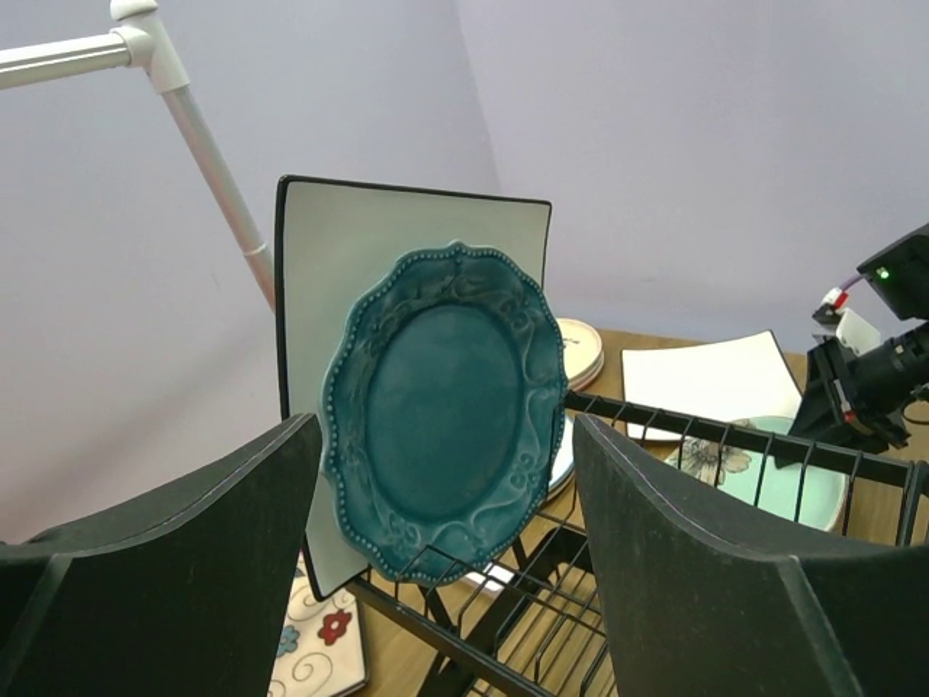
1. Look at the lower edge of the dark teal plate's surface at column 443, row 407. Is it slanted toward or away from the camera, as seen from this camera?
away
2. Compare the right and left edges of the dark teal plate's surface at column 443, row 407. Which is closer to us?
left
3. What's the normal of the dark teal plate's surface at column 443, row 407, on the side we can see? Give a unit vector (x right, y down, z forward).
(0.73, 0.09, -0.68)
